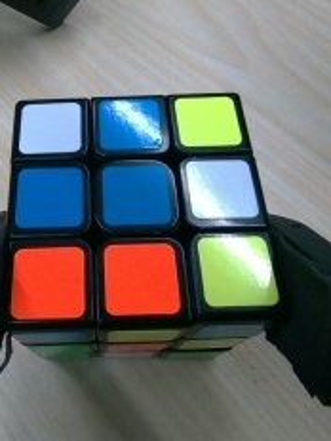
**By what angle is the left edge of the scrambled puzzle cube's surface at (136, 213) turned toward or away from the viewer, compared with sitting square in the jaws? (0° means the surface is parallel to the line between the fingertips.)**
away from the viewer by 2 degrees

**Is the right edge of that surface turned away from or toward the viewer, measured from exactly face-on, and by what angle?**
away from the viewer by 4 degrees

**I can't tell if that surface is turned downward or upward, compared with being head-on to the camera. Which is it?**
upward

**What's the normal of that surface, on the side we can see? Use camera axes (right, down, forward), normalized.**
[0.13, -0.38, -0.91]

